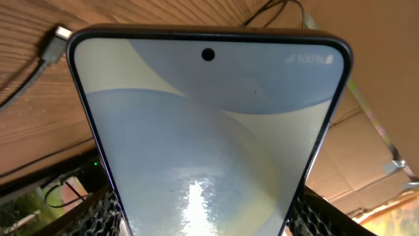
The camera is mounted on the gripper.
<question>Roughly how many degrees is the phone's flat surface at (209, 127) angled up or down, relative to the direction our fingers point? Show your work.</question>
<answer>Normal (right, down, forward): [-0.01, 0.52, -0.85]
Fingers: [0.01, -0.44, 0.90]
Result: 6° down</answer>
